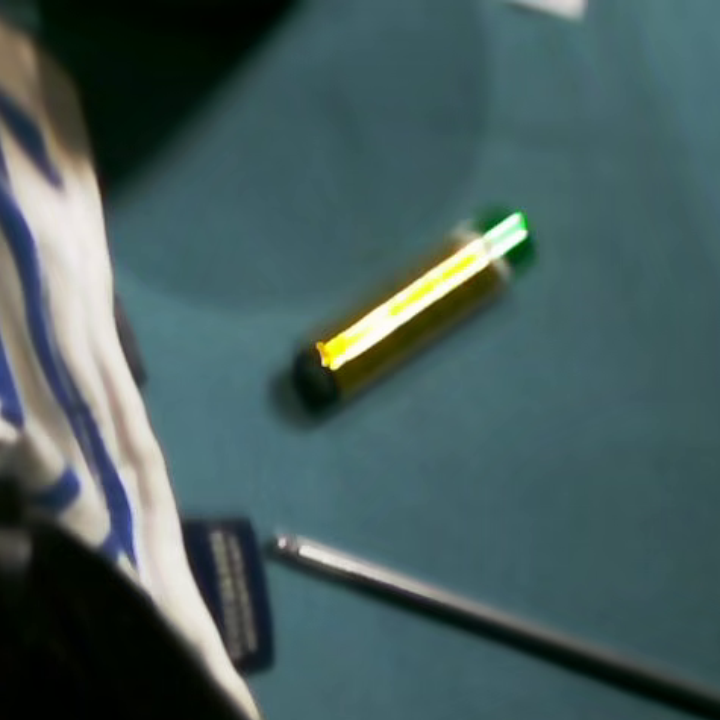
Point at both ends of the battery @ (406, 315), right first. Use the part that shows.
(531, 223) and (297, 395)
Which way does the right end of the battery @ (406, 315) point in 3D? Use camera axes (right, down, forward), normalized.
x=0.72, y=-0.56, z=0.41
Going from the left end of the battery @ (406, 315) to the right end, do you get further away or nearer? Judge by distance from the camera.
further away
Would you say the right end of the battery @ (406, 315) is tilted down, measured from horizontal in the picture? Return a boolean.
false
